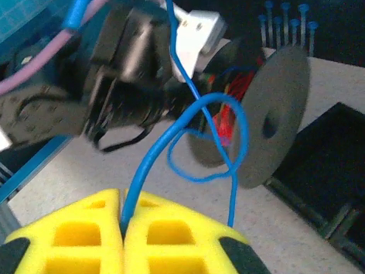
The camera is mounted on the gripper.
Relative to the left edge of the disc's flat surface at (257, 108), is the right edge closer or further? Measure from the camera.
Further
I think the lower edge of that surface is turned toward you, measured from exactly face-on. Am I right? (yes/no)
No
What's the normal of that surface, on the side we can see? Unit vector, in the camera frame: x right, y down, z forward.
x=0.72, y=0.38, z=-0.58
